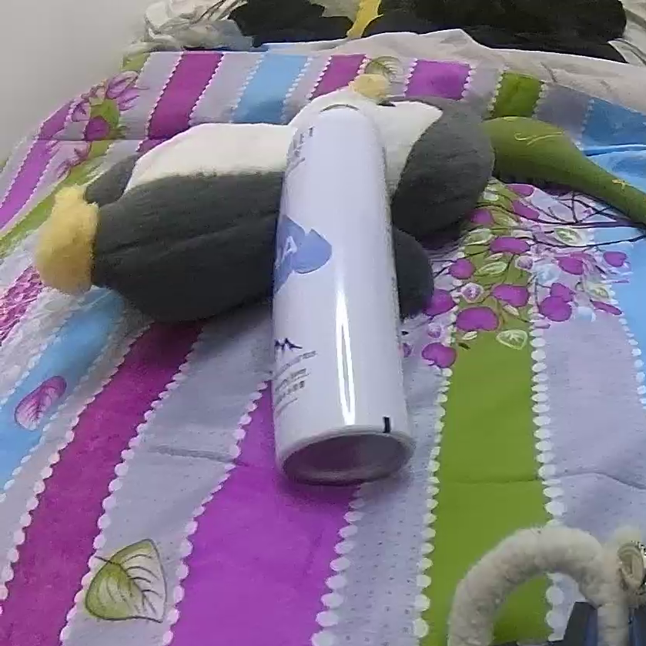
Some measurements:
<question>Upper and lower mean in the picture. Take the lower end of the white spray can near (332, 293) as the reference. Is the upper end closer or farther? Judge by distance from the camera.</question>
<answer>farther</answer>
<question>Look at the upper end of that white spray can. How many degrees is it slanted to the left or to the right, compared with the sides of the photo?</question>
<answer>0 degrees</answer>
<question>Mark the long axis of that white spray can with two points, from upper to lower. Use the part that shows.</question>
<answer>(342, 105) and (344, 483)</answer>
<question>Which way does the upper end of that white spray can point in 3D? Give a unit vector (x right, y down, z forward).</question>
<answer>(-0.04, -0.81, 0.58)</answer>
